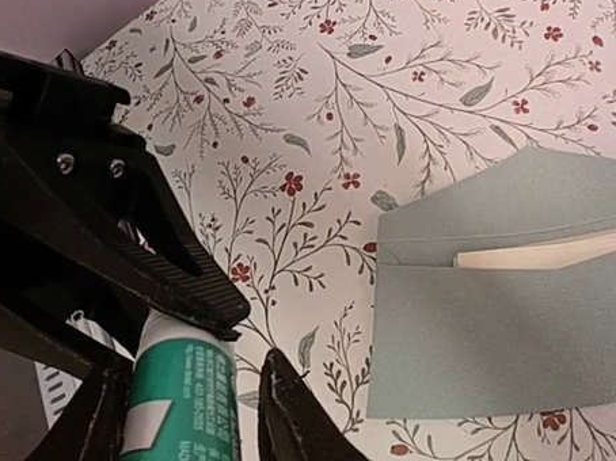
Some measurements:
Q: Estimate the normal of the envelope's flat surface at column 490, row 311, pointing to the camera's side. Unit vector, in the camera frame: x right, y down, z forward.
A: [-0.27, -0.37, -0.89]
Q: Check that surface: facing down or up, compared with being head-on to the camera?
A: up
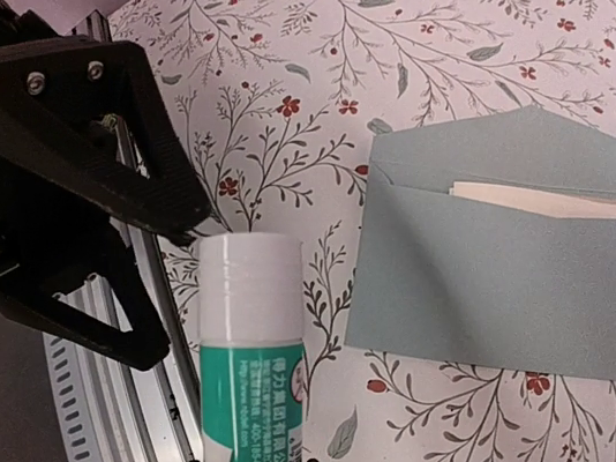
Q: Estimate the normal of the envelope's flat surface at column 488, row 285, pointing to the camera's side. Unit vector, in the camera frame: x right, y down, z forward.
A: [-0.24, -0.36, -0.90]
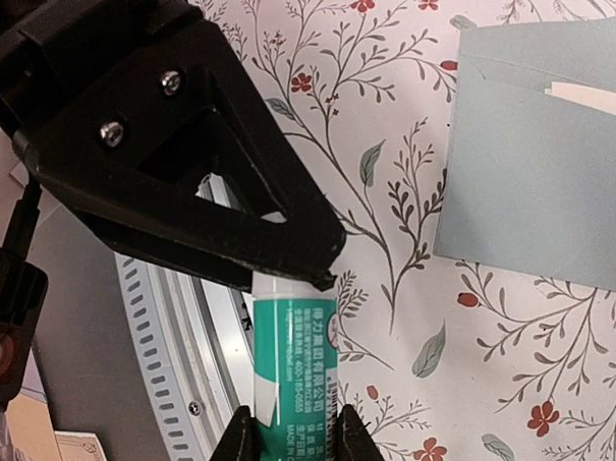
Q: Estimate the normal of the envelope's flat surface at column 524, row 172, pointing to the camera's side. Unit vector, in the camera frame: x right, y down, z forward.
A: [-0.40, -0.14, -0.91]
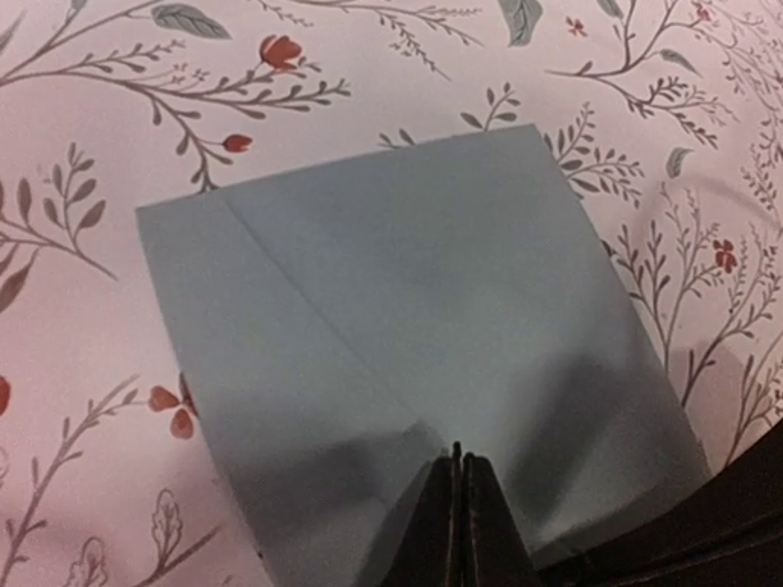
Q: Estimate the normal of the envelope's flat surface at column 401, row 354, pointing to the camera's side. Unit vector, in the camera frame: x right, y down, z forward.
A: [0.31, -0.28, -0.91]
